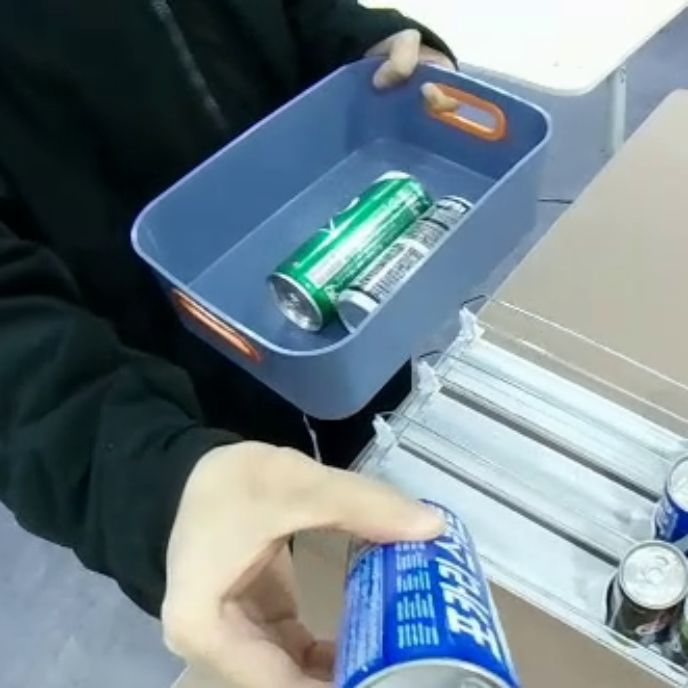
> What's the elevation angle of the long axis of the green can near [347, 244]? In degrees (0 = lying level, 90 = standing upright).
2 degrees
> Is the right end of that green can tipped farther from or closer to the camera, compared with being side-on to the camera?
farther from the camera
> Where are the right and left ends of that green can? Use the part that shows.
[415, 178] and [281, 311]
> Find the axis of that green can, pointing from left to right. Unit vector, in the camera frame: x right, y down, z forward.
(0.62, -0.69, 0.38)
